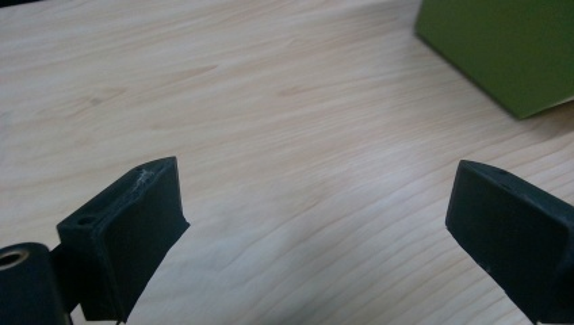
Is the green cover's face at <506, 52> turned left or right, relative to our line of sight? left
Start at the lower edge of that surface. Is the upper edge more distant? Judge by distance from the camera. nope
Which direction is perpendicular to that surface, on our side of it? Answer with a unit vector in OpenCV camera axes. (-0.94, 0.29, -0.19)
